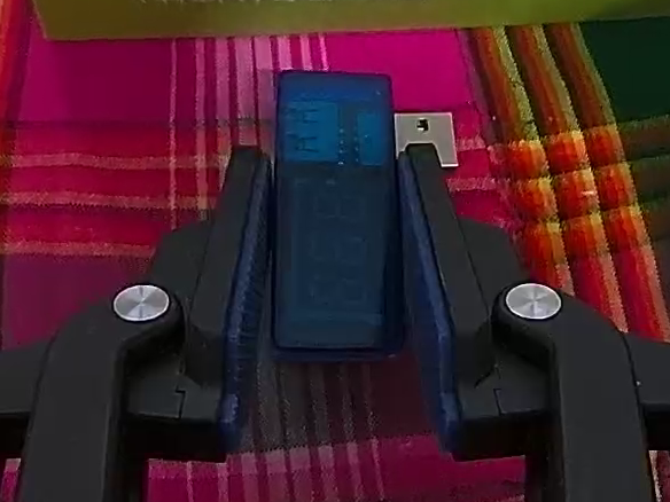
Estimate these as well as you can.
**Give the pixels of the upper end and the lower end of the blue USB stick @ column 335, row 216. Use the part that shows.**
column 331, row 71 and column 339, row 360

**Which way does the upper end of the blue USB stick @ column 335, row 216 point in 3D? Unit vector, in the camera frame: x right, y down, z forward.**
x=-0.03, y=-0.97, z=0.25

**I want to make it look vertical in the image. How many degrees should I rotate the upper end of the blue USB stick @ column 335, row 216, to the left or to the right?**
turn it to the right by 2°

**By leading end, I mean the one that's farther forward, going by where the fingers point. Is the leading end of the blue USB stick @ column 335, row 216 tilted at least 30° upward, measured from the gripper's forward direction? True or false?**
true

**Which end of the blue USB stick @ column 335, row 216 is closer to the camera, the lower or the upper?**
the lower end

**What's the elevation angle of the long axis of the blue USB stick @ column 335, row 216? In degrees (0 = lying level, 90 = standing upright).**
1°

